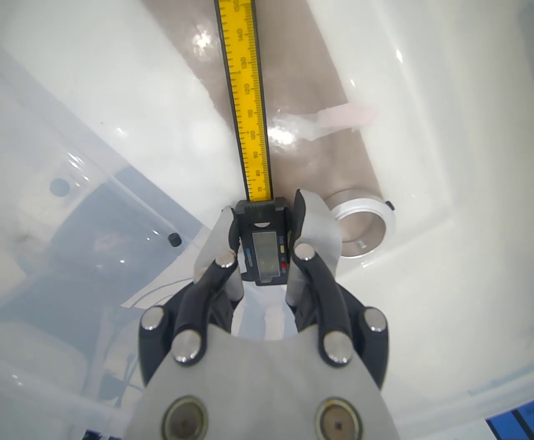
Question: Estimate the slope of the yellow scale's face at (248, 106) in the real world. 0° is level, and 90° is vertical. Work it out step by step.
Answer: Normal (right, down, forward): [0.03, 0.58, -0.81]
Up: [0.02, 0.55, -0.84]
Result: 2°

